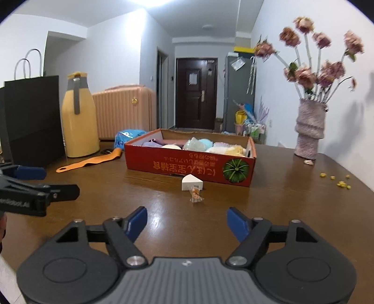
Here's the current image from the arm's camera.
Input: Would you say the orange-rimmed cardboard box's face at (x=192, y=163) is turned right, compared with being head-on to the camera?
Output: No
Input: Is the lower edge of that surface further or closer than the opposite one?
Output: Further
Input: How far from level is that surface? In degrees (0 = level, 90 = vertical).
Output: 89 degrees
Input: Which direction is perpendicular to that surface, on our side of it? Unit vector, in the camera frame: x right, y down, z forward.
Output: x=-0.29, y=0.32, z=-0.90
